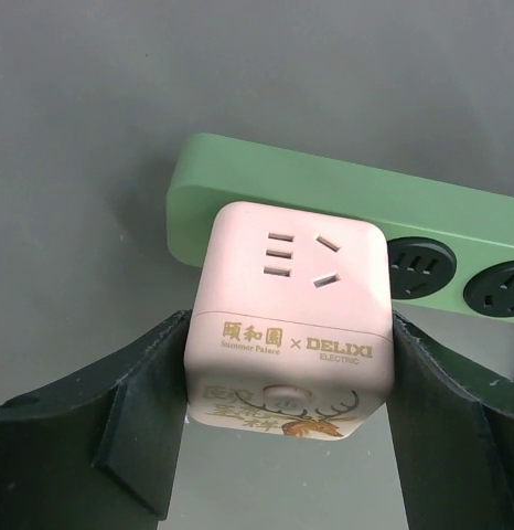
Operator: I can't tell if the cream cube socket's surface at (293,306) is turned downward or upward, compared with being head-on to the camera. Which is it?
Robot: Up
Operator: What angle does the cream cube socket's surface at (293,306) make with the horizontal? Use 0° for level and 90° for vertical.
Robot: 35°
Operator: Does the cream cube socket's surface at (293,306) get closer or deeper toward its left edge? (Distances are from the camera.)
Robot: Closer
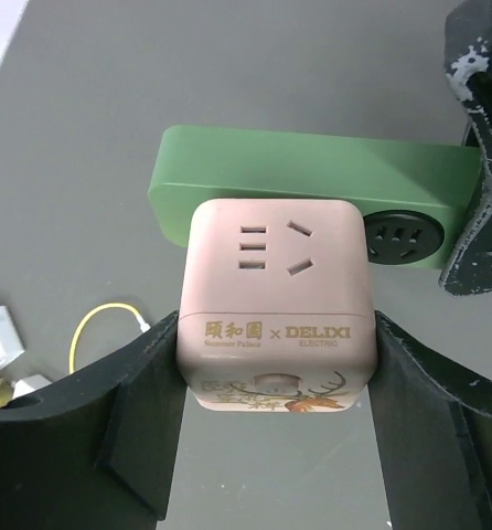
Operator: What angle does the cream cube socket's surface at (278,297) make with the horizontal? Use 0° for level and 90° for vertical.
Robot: 41°
